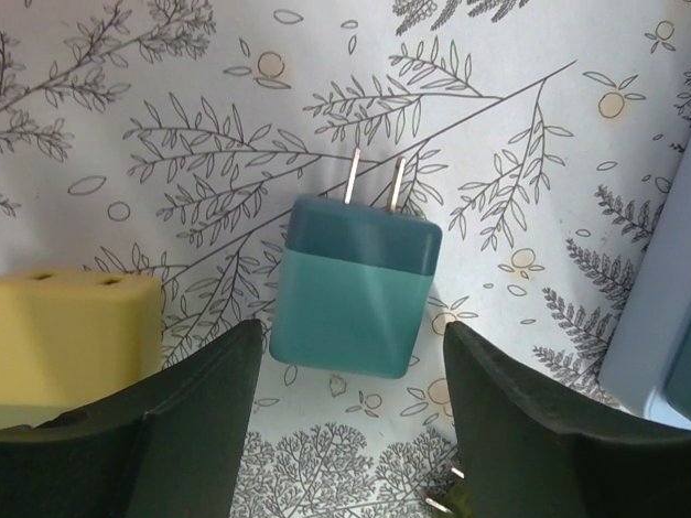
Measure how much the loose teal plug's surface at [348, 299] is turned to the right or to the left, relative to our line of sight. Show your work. Normal (right, down, forward): (0.06, 0.22, -0.97)
Result: right by 4 degrees
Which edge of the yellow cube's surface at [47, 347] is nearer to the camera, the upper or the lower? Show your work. Normal (right, down, forward): (0.11, 0.09, -0.99)
Result: upper
